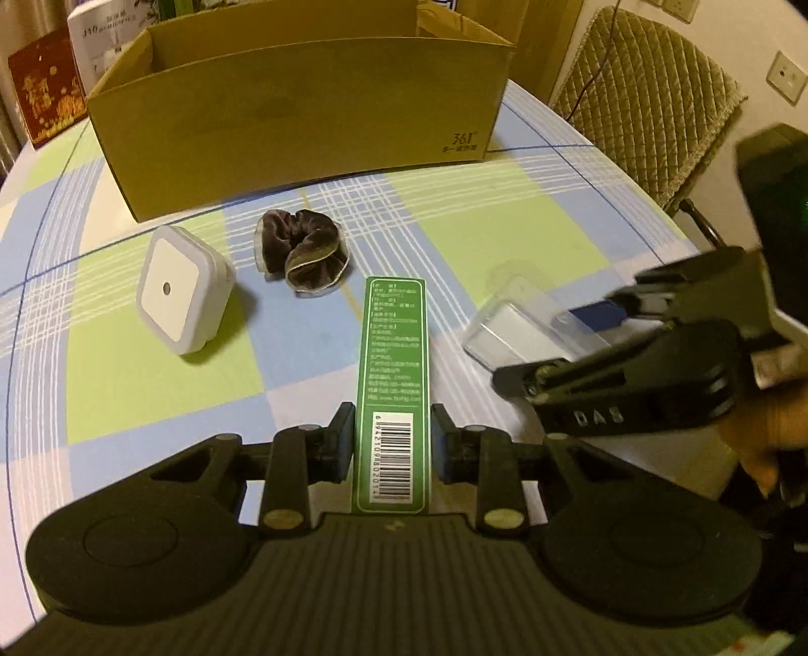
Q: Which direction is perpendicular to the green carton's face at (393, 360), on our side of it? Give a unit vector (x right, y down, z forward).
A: [0.06, -0.58, -0.81]
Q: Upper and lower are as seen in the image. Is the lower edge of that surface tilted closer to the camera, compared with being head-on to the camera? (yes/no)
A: Yes
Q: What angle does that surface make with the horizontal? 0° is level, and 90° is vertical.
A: 6°
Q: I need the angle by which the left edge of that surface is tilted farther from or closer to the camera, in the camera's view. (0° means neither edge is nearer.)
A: Closer by 2°
